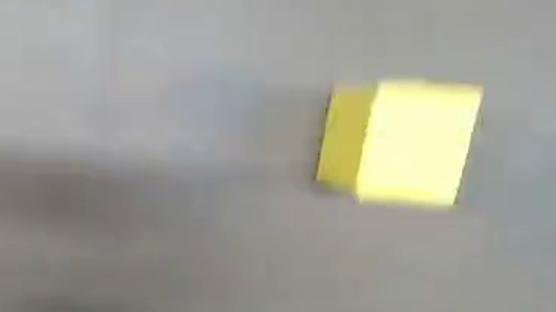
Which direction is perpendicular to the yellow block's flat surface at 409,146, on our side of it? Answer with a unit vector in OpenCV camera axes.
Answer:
(0.31, 0.09, -0.95)
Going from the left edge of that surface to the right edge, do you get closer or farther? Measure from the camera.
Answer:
farther
